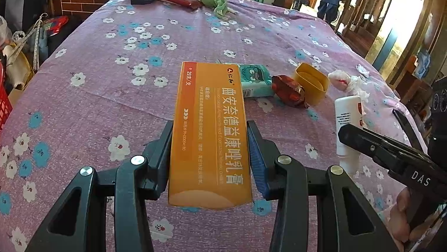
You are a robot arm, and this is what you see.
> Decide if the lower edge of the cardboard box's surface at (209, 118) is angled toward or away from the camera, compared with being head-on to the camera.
Toward.
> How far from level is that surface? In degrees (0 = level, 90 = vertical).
8°.
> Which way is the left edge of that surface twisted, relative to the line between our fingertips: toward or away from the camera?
Toward.
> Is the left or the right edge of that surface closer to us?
Left.
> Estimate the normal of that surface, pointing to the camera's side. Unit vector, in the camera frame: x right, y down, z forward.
x=0.21, y=-0.46, z=-0.86
